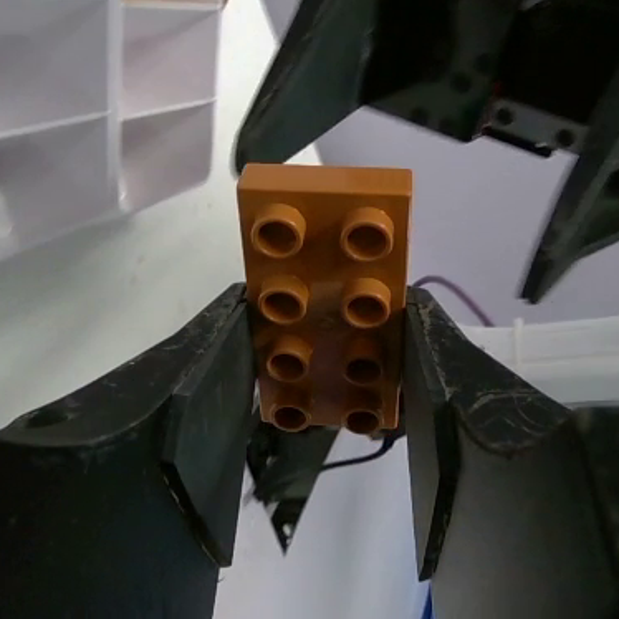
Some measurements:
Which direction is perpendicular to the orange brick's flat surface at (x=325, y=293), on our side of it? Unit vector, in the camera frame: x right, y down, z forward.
[-0.08, 0.64, -0.76]
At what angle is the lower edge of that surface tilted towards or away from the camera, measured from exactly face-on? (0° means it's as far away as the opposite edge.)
away from the camera by 39°
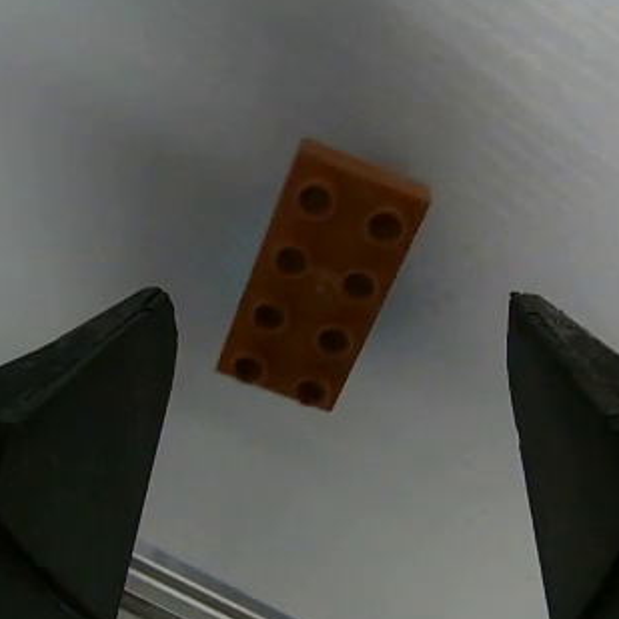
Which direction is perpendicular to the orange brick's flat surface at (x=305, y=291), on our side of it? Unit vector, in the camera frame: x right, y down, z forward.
[-0.11, 0.50, -0.86]
